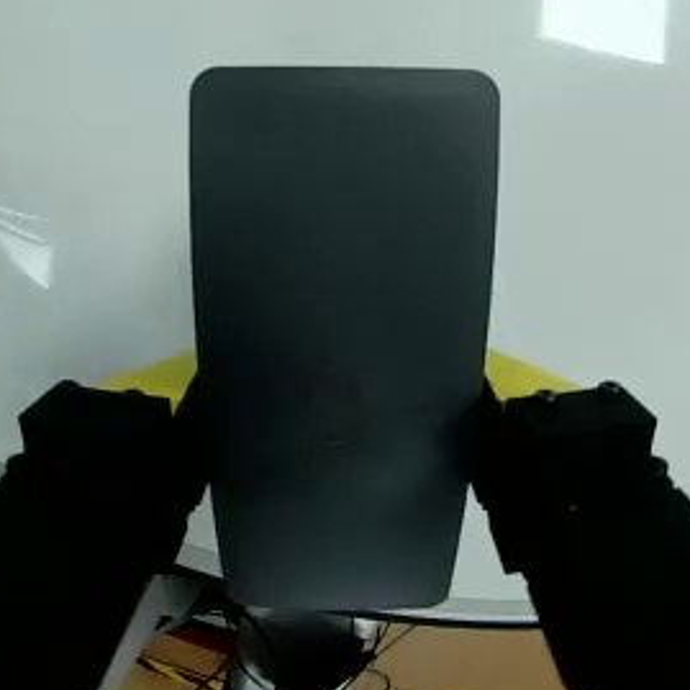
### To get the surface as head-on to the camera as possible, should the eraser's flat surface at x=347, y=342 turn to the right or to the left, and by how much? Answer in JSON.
{"turn": "left", "degrees": 3}

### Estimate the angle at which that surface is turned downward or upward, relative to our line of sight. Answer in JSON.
{"direction": "down", "degrees": 21}

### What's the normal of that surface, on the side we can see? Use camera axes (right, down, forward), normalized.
[0.05, 0.36, -0.93]

